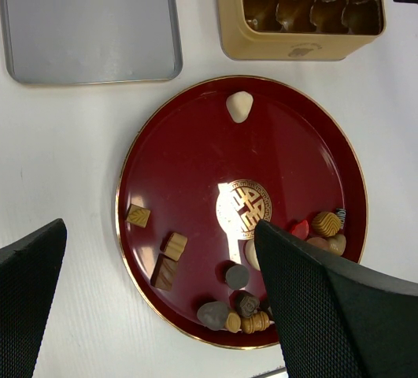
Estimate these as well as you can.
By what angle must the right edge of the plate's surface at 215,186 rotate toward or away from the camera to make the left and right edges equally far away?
Turn it 21 degrees toward the camera
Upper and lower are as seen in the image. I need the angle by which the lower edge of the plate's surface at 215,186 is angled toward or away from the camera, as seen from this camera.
4 degrees toward
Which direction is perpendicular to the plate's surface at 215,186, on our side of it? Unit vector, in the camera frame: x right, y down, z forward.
[0.34, -0.06, -0.94]
